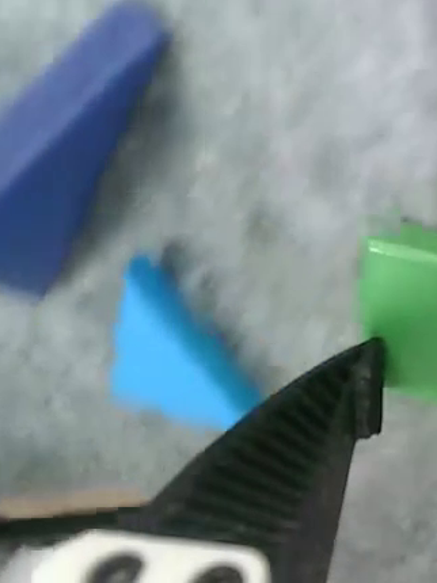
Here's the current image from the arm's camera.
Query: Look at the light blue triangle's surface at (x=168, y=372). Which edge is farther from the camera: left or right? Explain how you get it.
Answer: Normal (right, down, forward): (-0.36, 0.58, -0.73)
Result: the left edge
